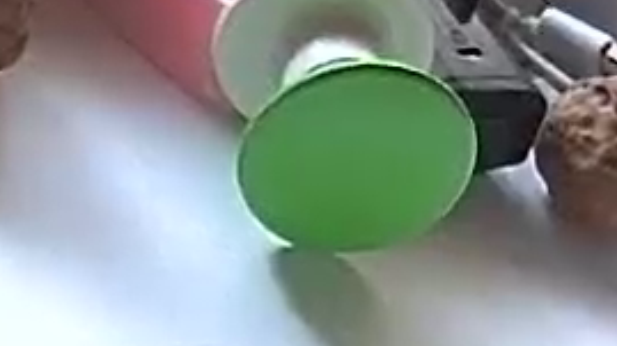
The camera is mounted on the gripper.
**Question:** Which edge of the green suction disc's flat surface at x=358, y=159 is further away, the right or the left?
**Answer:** right

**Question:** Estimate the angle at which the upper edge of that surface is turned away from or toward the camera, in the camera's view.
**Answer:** 37 degrees toward

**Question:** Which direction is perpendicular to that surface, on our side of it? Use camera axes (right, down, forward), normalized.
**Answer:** [0.17, 0.60, -0.78]

